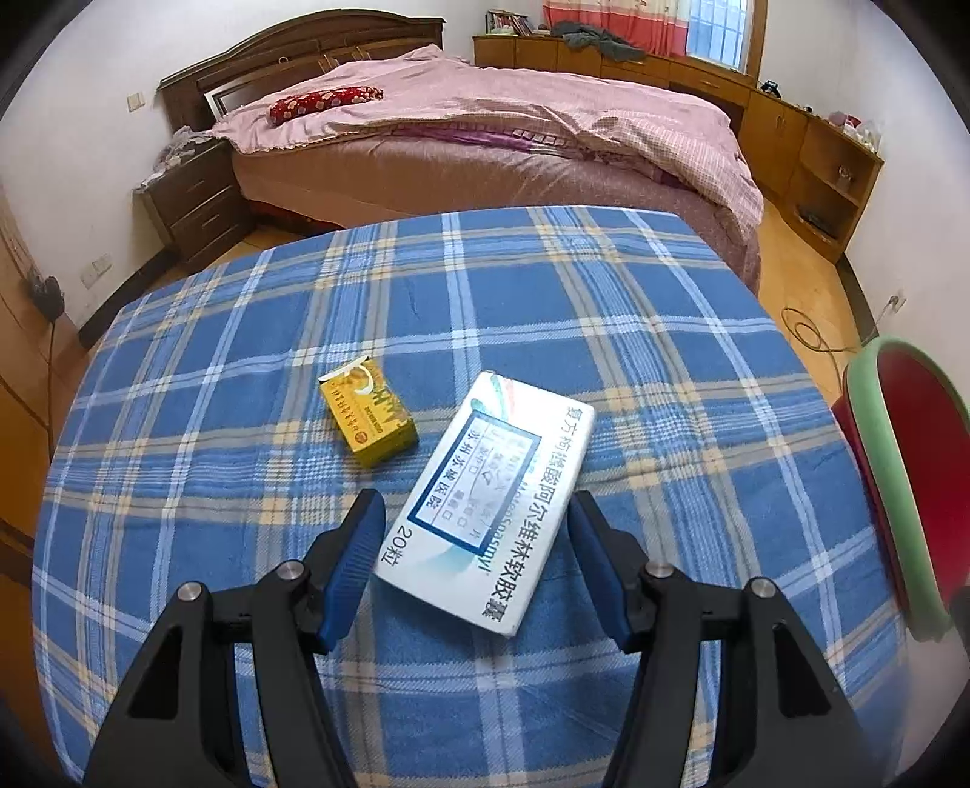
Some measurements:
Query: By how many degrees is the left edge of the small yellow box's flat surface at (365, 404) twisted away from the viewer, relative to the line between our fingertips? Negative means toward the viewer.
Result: 1
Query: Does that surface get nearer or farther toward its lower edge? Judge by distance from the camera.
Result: nearer
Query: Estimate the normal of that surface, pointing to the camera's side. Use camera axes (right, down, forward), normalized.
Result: x=0.02, y=-0.56, z=-0.83
